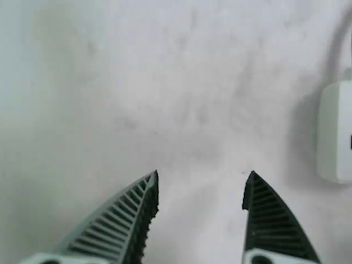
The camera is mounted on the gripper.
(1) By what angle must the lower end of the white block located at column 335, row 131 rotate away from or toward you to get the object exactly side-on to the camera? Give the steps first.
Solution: Ends: lower column 333, row 181; upper column 336, row 81
Axis, upper to lower (right, down, forward): (0.02, 1.00, 0.08)
Result: turn it 5° toward me
